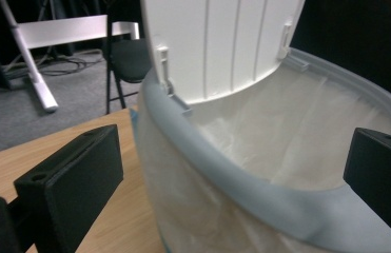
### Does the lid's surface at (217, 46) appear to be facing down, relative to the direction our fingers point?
Yes.

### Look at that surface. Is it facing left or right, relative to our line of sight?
Right.

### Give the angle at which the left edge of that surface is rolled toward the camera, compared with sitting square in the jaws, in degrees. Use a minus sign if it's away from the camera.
40

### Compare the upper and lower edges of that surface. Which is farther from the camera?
The lower edge.

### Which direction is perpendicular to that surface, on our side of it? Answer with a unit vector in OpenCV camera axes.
(0.60, 0.48, -0.64)

